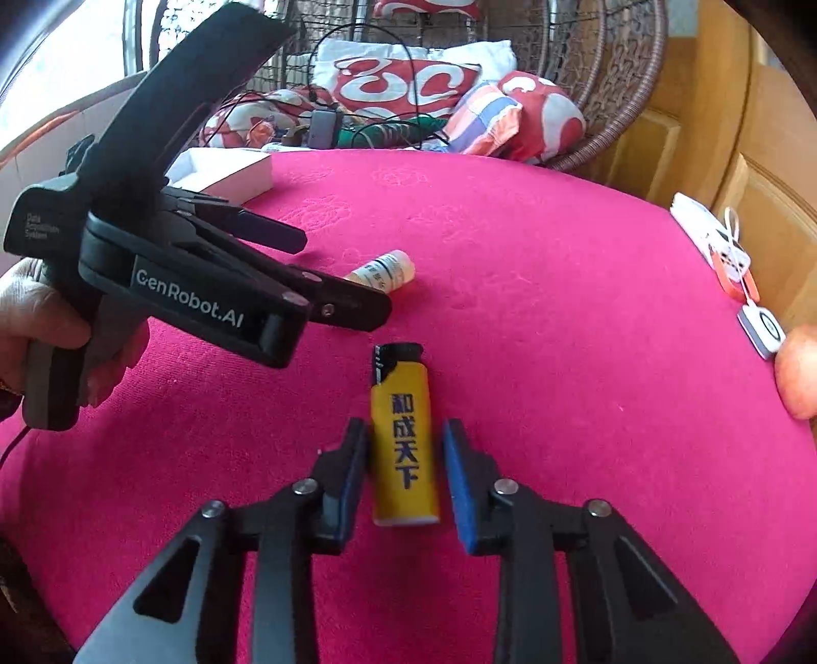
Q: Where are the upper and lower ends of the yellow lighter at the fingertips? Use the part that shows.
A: x=395, y=343 and x=406, y=525
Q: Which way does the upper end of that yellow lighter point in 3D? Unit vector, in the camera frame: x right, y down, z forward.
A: [-0.07, -0.80, 0.60]
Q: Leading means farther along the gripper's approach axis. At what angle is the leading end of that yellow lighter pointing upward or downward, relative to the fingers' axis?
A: 40 degrees upward
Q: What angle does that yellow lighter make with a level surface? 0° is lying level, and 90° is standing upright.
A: 4 degrees
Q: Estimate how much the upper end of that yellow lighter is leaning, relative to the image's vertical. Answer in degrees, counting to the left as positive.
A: 3
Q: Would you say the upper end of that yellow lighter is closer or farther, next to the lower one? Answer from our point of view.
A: farther
